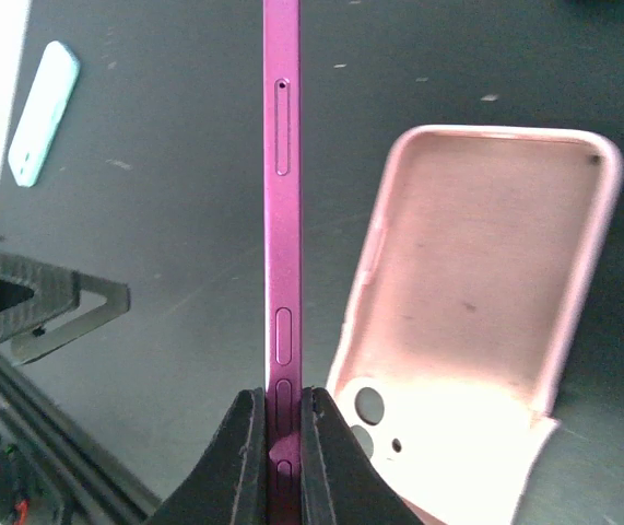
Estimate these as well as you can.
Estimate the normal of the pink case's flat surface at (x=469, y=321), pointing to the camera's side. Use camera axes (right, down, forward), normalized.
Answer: (-0.57, -0.12, -0.81)
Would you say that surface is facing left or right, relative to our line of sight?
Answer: left
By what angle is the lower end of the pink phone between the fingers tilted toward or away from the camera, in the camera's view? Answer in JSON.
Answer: {"direction": "toward", "degrees": 1}
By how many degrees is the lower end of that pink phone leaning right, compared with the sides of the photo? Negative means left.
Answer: 0
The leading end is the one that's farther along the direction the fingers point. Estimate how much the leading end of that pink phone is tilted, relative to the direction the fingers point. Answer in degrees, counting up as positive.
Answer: 64
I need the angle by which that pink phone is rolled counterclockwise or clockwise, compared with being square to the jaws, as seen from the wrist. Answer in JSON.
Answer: {"direction": "none", "degrees": 0}
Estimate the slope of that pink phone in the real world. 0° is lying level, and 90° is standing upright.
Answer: 6 degrees
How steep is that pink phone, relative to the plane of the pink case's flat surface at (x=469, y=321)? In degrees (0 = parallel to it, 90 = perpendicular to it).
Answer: 7 degrees
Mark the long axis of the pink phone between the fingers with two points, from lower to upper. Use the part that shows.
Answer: (x=283, y=524) and (x=283, y=0)
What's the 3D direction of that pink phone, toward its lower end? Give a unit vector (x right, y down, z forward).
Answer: (0.00, 1.00, -0.01)
